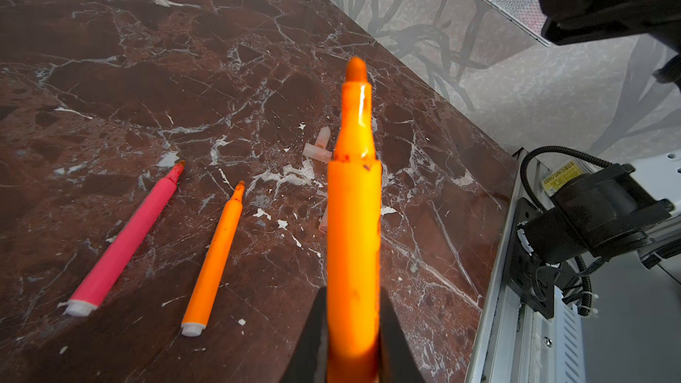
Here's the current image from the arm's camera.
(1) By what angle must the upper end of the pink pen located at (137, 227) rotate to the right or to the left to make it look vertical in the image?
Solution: turn it 35 degrees to the left
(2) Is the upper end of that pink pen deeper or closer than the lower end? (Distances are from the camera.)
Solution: deeper
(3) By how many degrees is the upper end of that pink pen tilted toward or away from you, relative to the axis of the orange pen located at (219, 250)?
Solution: 2 degrees toward me
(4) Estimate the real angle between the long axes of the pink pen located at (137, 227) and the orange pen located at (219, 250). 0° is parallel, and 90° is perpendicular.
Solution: 5 degrees
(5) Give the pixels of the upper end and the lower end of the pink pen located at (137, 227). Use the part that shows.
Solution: (184, 161) and (74, 316)
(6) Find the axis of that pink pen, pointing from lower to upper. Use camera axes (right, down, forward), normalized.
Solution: [0.10, -0.79, 0.60]
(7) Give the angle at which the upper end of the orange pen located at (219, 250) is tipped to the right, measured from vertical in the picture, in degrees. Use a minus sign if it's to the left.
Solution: 19
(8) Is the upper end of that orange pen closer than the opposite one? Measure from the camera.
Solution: no
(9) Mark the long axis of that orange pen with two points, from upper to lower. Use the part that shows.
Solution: (242, 181) and (189, 336)
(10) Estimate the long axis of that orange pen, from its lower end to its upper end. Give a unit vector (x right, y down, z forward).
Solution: [0.02, -0.81, 0.59]
